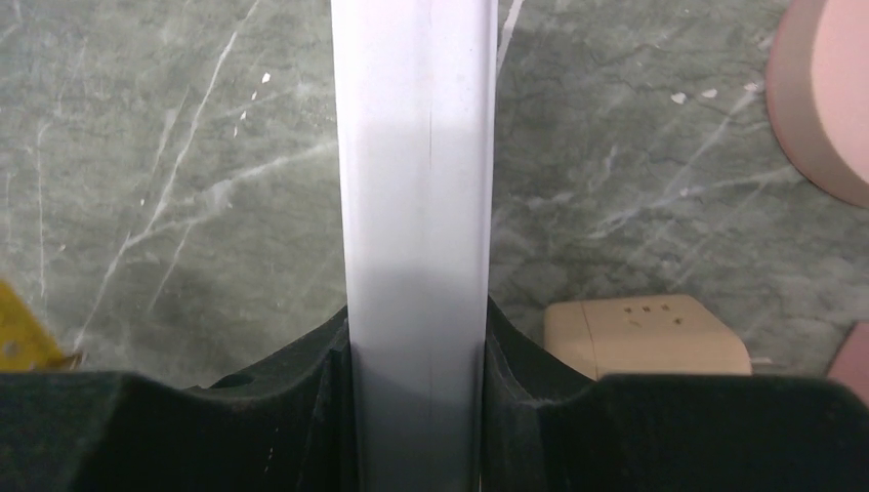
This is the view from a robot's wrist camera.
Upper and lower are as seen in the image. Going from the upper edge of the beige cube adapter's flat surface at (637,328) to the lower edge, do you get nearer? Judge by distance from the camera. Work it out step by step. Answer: Normal (right, down, forward): x=-0.14, y=-0.98, z=-0.14
Result: yes
